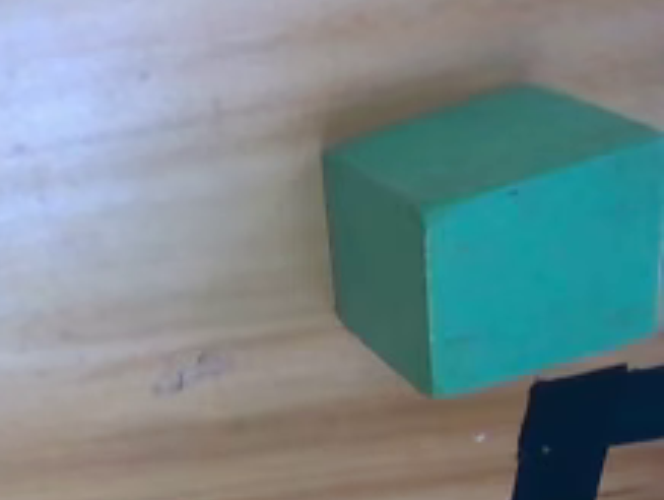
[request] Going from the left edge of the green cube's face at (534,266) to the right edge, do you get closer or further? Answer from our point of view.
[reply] Further.
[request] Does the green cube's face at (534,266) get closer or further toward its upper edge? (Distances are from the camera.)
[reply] Closer.
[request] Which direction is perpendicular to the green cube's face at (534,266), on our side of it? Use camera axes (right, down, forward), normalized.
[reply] x=0.40, y=0.34, z=-0.85
